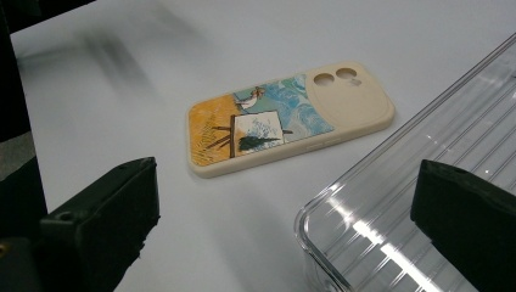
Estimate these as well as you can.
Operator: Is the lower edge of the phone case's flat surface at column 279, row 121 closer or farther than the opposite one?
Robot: closer
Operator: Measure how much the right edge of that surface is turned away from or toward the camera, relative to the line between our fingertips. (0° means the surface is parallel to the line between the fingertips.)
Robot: 9 degrees toward
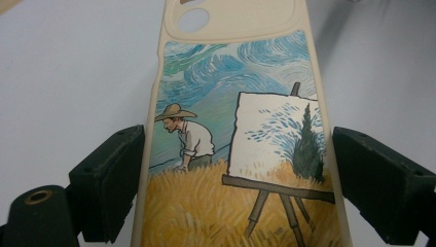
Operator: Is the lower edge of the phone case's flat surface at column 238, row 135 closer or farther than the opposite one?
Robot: closer
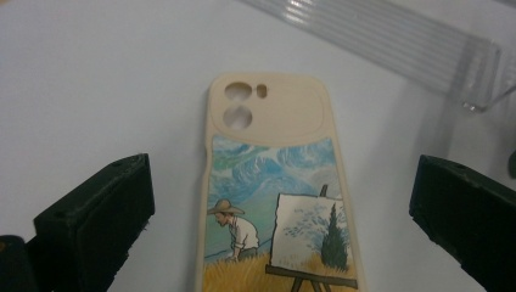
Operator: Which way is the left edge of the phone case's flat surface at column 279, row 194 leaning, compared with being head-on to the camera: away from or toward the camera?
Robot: toward
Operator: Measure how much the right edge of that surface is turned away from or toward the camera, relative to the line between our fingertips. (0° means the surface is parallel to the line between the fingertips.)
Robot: 5 degrees away
